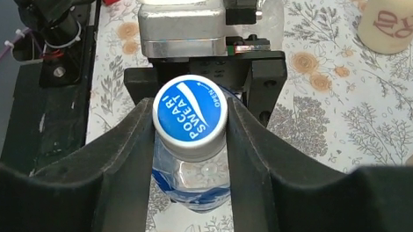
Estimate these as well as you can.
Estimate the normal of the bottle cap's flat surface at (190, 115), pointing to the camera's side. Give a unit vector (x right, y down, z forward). [0.00, -0.24, -0.97]
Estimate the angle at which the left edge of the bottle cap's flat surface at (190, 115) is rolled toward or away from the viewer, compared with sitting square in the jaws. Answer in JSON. {"direction": "away", "degrees": 2}
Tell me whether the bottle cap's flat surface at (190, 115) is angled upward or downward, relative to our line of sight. Up.
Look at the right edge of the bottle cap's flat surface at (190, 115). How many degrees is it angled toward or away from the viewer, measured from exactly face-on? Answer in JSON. {"direction": "toward", "degrees": 3}
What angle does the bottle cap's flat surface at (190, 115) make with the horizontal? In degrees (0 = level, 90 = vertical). 14 degrees.
